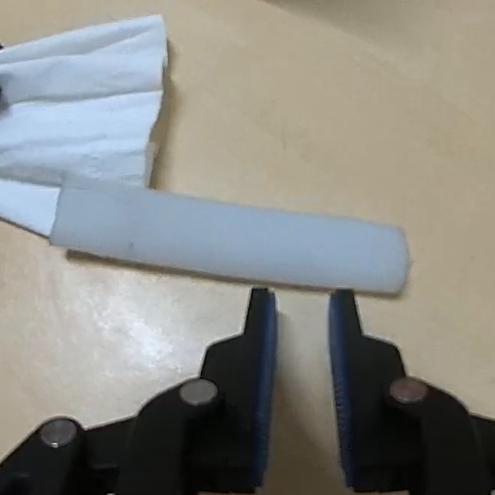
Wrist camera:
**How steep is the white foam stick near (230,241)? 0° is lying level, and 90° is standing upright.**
2 deg.

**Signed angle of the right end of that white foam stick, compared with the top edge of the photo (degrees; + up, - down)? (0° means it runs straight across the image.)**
-8

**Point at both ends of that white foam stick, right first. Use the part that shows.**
(408,263) and (54,212)

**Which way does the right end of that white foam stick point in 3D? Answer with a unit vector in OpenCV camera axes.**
[0.99, 0.14, 0.02]

